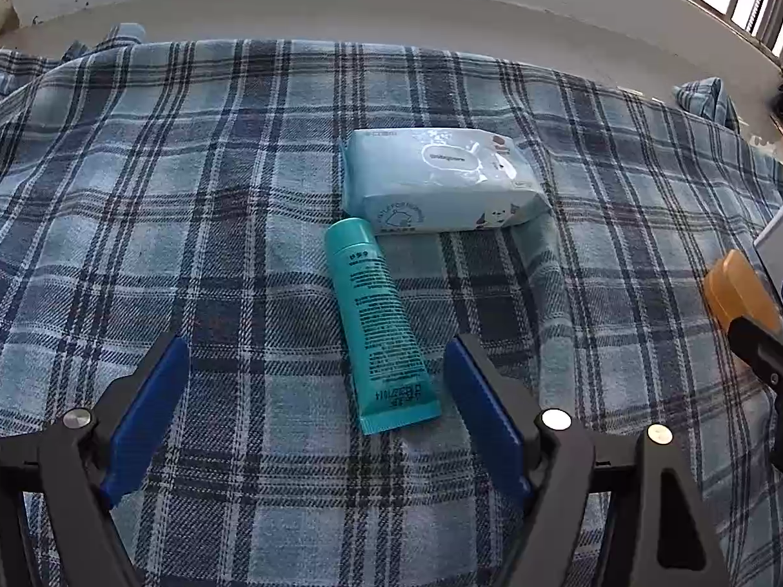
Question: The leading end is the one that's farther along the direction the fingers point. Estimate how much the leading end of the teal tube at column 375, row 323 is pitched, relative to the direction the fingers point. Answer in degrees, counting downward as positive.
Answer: -43

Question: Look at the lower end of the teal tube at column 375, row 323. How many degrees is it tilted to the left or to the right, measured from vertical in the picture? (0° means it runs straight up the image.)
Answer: right by 15°

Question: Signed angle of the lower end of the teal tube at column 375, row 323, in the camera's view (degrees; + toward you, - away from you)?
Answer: 17

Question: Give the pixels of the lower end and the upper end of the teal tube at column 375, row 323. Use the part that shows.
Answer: column 403, row 427 and column 346, row 219

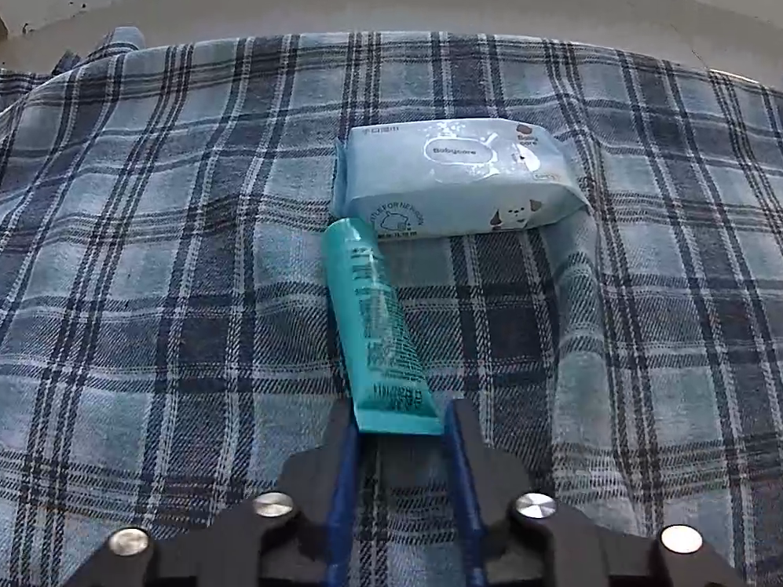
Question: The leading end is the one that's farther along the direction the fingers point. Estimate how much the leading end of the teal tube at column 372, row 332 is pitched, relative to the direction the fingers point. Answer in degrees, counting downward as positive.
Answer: -46

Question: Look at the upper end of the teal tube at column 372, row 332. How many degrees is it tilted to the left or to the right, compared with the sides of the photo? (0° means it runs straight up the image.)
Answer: left by 17°

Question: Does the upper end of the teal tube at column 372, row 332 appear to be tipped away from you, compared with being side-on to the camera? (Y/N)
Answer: Y

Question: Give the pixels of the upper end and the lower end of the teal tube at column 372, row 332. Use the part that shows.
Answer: column 339, row 219 and column 407, row 445

